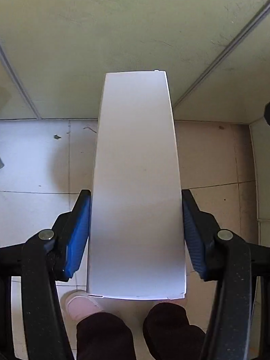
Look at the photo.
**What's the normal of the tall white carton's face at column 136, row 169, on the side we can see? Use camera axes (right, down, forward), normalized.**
[0.00, -0.37, -0.93]

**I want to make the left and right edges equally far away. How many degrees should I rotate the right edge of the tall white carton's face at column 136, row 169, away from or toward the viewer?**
0 degrees.

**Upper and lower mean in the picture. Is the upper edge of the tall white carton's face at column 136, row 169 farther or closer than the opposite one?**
Farther.

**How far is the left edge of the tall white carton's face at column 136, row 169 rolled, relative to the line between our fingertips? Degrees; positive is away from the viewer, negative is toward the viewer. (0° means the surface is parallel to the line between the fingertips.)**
1

